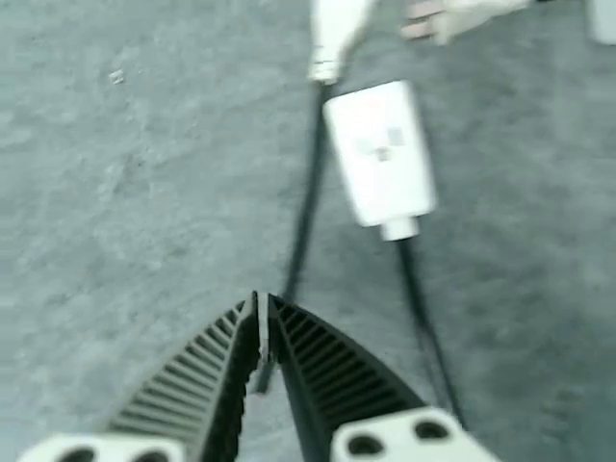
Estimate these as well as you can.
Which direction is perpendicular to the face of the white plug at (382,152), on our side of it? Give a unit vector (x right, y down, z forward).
[-0.05, 0.10, -0.99]
